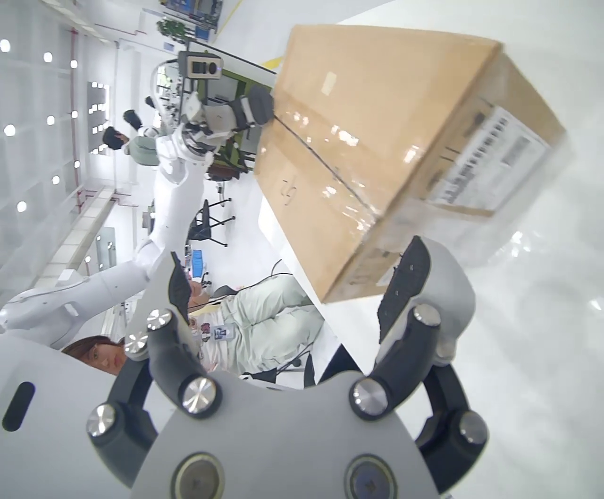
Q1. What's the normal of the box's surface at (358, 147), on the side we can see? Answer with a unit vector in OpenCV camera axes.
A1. [-0.85, 0.01, -0.53]

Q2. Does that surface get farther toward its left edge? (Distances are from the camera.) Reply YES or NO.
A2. YES

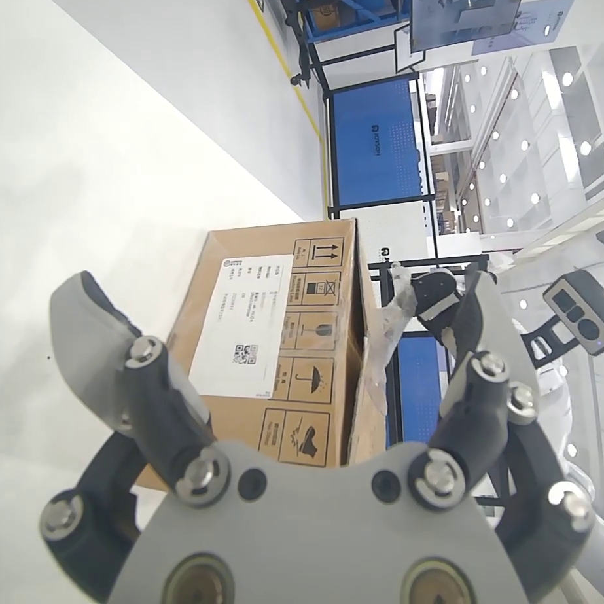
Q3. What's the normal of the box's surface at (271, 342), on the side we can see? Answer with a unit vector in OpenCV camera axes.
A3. [-0.31, -0.31, -0.90]

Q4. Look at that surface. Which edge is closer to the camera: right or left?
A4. right

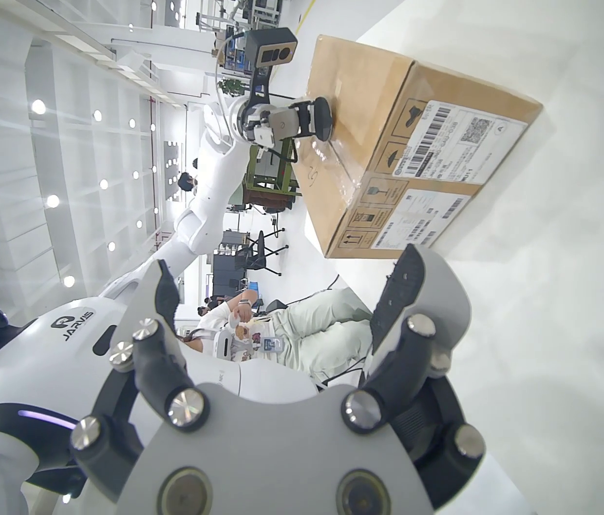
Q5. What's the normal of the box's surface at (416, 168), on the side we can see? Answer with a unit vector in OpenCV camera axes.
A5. [0.13, 0.75, -0.65]

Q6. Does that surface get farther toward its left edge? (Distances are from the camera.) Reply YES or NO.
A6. NO

